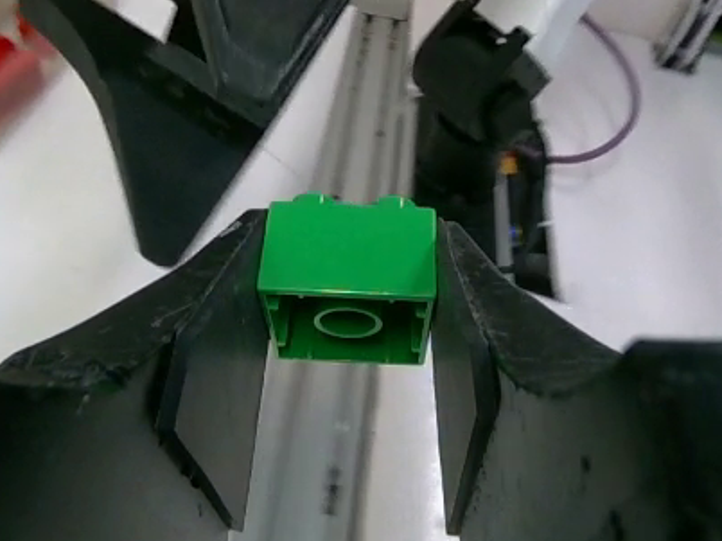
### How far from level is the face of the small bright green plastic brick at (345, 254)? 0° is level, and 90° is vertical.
17 degrees

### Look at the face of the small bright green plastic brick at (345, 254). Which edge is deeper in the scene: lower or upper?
upper

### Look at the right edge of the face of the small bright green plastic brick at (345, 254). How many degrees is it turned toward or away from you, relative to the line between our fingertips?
2 degrees away

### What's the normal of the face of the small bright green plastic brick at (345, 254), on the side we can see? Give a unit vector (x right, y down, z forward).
x=0.01, y=-0.40, z=-0.92

